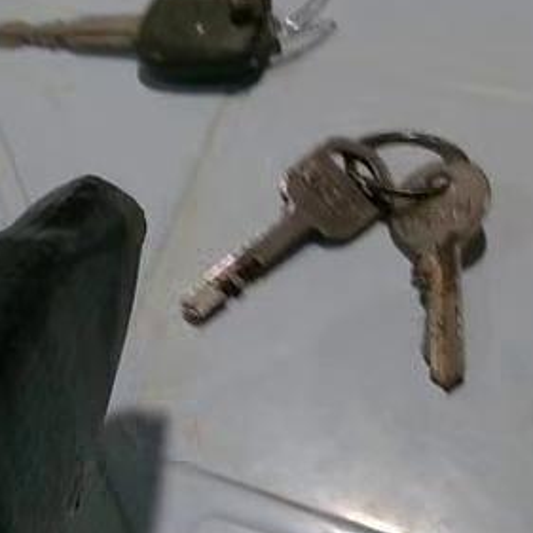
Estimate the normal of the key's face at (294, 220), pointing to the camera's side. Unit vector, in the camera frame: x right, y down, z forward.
[0.00, -0.48, -0.88]
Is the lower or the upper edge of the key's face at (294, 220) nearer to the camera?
Lower.
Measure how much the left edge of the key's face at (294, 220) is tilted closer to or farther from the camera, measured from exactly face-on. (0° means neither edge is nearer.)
Closer by 2 deg.
